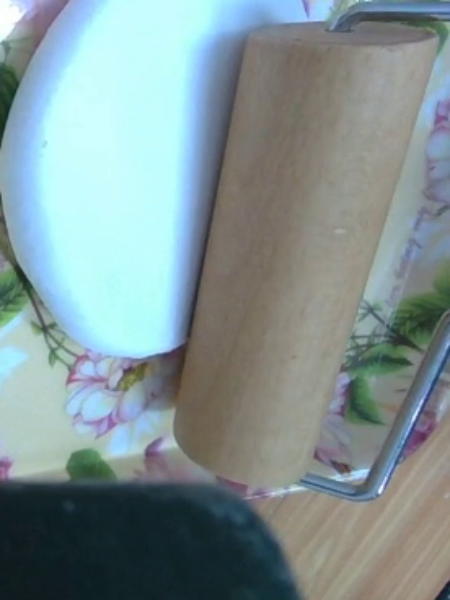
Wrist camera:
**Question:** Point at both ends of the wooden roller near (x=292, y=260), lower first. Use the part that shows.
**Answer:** (x=232, y=480) and (x=354, y=24)

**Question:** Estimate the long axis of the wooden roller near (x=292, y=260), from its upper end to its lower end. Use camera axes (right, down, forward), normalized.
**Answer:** x=-0.19, y=0.89, z=0.42

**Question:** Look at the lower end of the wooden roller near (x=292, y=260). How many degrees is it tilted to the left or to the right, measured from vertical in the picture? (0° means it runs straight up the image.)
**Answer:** left by 15°

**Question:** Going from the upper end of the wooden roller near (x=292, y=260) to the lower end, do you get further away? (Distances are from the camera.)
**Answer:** yes

